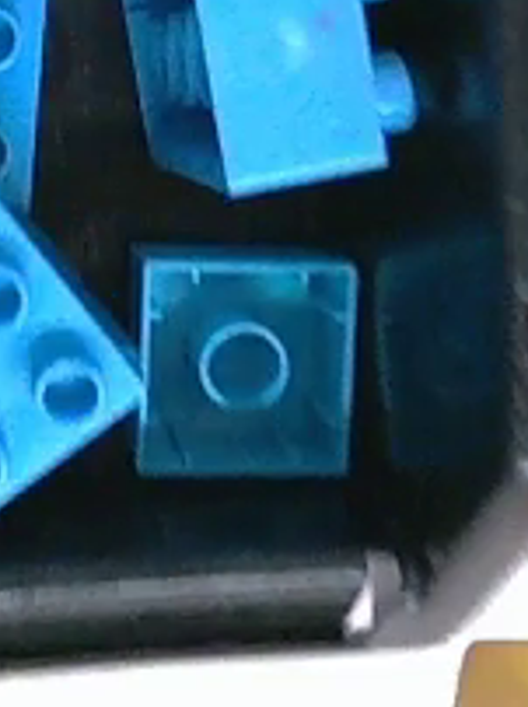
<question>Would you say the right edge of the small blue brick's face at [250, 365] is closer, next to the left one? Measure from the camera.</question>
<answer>no</answer>
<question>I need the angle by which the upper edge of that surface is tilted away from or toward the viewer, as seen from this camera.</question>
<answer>9 degrees toward the viewer</answer>
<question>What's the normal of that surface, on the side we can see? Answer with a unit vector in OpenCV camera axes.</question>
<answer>(0.17, 0.15, -0.97)</answer>
